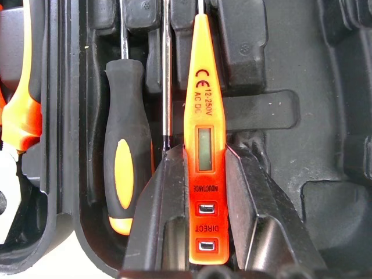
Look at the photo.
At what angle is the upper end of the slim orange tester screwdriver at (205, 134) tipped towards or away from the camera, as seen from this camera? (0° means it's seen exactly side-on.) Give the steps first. Ends: upper (201, 0); lower (209, 264)
Axis, lower to upper (right, down, forward): x=-0.03, y=-1.00, z=0.04
Result: 4° away from the camera
